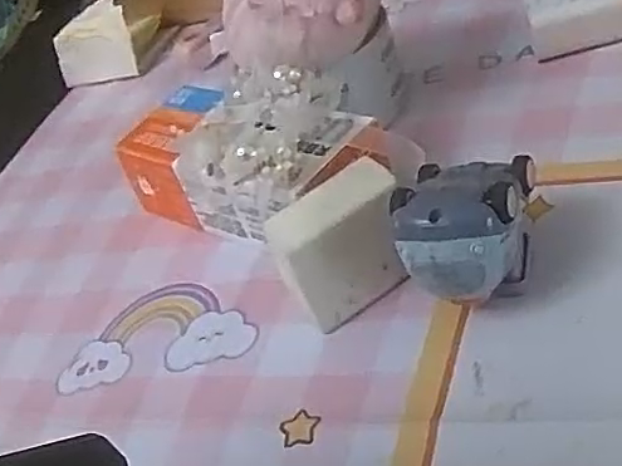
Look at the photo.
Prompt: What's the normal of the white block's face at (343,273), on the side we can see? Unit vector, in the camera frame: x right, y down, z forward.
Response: [0.35, 0.38, -0.86]

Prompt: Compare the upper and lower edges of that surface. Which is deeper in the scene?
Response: the lower edge

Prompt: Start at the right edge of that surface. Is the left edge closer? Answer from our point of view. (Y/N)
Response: Y

